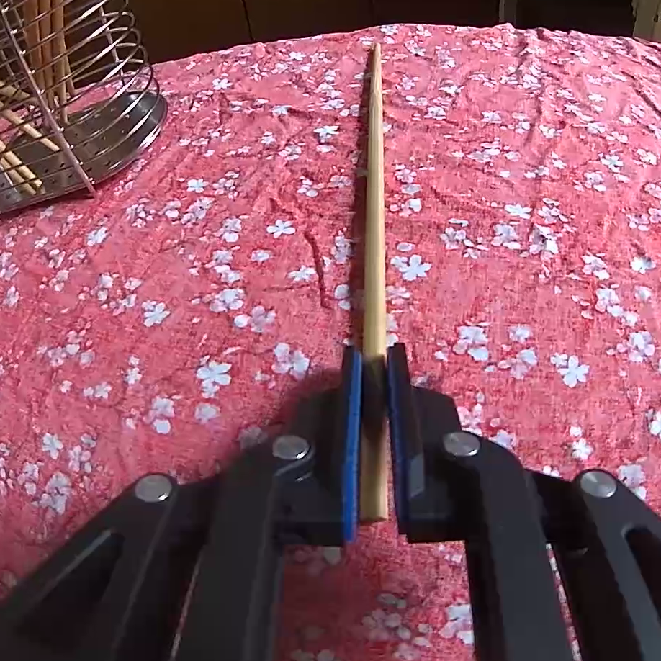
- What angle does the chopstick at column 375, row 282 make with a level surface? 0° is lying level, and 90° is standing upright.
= 0°
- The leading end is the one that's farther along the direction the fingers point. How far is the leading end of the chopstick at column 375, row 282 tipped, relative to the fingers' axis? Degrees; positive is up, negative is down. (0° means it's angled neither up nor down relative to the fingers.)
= 36
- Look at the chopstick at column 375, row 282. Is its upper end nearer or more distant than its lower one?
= more distant
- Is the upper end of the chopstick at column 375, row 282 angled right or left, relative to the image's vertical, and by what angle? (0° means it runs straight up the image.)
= 0°
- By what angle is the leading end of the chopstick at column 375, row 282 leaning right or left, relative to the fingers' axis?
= 0°
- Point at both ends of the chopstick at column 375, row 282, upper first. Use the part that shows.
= column 375, row 42 and column 374, row 521
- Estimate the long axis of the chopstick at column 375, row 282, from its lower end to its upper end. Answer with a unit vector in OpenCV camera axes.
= x=0.06, y=-0.87, z=0.49
